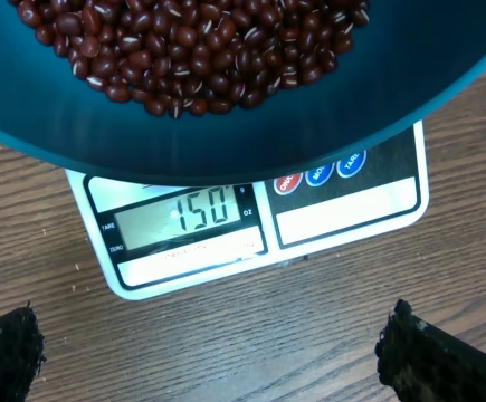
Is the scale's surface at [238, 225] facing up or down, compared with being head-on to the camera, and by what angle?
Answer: 18° down.
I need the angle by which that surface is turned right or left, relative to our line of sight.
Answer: 8° right.
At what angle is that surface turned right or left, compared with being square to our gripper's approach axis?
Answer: 5° right.
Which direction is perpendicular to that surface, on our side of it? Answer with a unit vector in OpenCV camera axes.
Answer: x=0.14, y=0.24, z=-0.96
